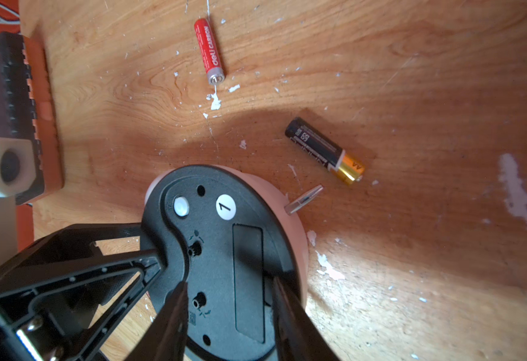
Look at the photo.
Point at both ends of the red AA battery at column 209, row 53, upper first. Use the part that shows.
column 200, row 18 and column 217, row 84
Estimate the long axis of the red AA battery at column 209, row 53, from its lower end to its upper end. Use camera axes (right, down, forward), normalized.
x=-0.27, y=-0.96, z=0.02
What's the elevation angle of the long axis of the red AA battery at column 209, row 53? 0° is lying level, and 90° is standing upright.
1 deg
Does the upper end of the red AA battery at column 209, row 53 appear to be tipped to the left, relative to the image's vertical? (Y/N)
Y
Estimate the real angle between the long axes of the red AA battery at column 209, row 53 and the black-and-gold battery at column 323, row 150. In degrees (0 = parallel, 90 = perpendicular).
33 deg
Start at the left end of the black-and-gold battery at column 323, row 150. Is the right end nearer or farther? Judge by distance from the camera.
nearer
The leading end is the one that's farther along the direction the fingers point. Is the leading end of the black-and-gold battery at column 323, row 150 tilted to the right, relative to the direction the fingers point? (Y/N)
N
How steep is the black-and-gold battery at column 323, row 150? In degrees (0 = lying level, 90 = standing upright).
0 deg
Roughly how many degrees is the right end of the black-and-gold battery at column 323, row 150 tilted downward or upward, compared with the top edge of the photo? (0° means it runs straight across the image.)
39 deg downward
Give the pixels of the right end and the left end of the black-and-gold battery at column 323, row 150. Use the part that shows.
column 360, row 179 and column 290, row 123
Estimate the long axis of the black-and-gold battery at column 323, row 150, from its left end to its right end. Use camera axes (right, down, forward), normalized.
x=0.70, y=0.67, z=-0.26
